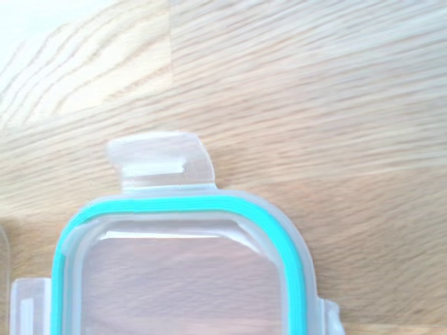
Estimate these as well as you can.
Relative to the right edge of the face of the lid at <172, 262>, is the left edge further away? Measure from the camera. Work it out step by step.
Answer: Normal (right, down, forward): x=-0.47, y=-0.09, z=-0.88
Result: yes
